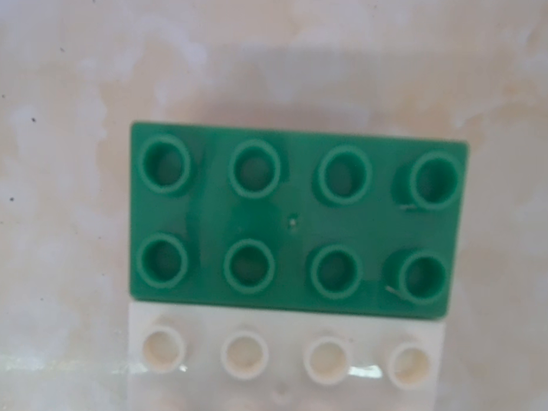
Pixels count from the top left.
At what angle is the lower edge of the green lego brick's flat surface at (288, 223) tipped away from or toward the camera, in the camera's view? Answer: 2 deg toward the camera.
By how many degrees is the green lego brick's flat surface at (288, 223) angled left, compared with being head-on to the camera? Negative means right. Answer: -5
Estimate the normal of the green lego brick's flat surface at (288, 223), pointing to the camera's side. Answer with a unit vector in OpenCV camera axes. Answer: [0.06, -0.08, -1.00]
